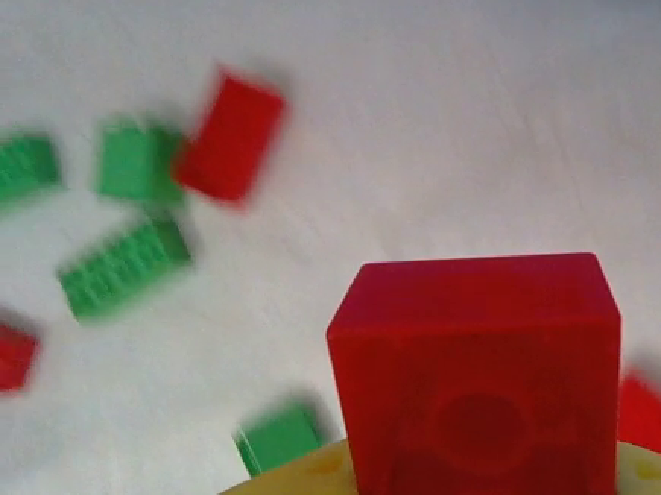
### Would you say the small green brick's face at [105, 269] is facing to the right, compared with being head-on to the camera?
No.

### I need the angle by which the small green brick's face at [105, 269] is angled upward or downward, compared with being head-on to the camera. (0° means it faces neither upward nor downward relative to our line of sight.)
Downward by 3°.

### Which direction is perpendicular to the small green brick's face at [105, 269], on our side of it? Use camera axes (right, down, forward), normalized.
x=-0.38, y=0.01, z=-0.93

